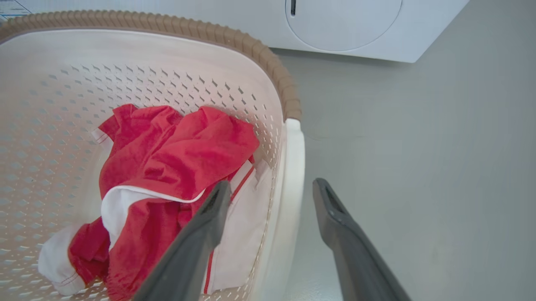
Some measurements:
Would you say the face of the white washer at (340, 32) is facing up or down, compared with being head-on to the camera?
down
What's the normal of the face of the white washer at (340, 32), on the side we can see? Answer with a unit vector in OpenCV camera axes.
[-0.18, 0.97, -0.17]
